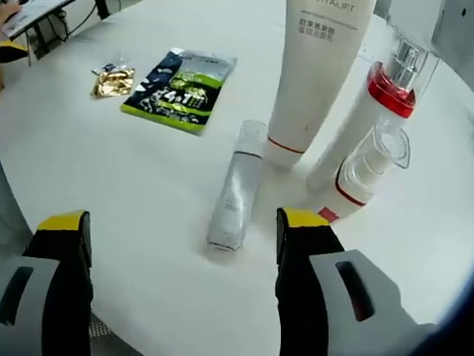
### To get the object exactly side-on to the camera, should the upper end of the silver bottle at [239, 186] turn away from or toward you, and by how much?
Turn it 28 degrees toward me.

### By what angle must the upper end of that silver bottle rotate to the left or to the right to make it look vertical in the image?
Turn it 14 degrees left.

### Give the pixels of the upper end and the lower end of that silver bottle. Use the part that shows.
[253, 120] and [221, 249]

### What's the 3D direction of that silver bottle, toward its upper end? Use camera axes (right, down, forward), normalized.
(0.21, -0.87, 0.45)

